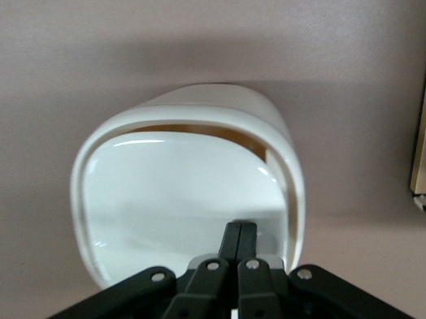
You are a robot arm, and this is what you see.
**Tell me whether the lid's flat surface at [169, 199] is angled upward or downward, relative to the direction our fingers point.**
Down.

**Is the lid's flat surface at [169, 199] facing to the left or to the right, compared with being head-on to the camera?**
Left.

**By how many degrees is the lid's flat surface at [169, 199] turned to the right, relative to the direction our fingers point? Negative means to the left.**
1

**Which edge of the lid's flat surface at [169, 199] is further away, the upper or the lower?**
The lower edge.

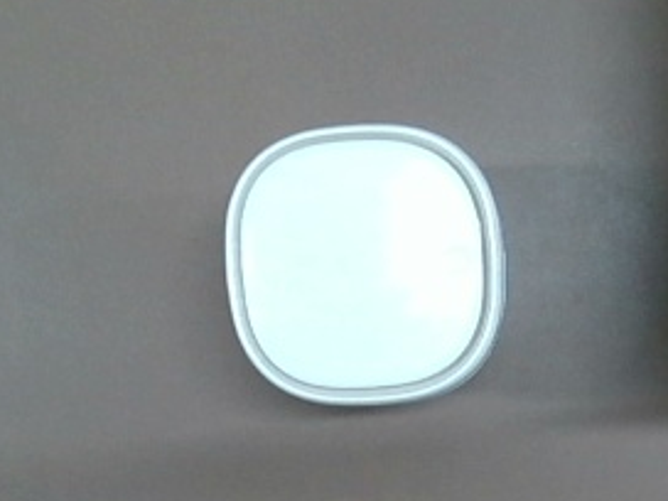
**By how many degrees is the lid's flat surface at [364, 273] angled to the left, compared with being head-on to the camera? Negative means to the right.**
5

